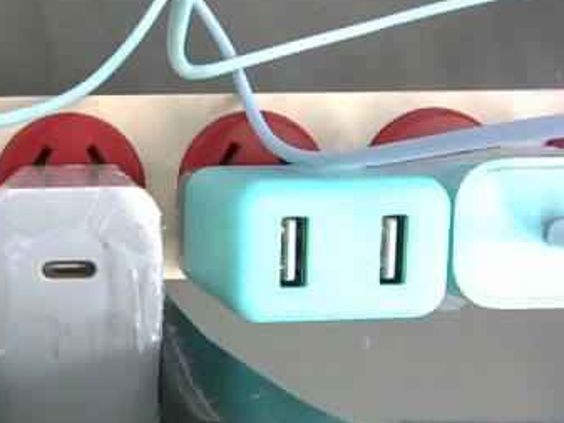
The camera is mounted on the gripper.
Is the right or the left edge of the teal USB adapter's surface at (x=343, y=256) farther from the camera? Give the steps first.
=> Normal (right, down, forward): (0.31, 0.12, -0.94)
Result: The right edge
